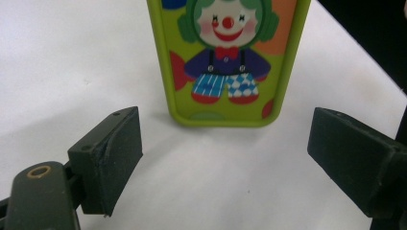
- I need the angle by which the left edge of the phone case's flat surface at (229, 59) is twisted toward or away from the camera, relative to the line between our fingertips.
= away from the camera by 2°
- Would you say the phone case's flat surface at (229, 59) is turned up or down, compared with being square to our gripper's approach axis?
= down
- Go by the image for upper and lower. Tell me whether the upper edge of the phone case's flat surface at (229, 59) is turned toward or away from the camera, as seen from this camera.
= toward the camera
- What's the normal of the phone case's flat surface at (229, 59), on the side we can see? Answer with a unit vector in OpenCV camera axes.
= (-0.04, 0.65, -0.76)
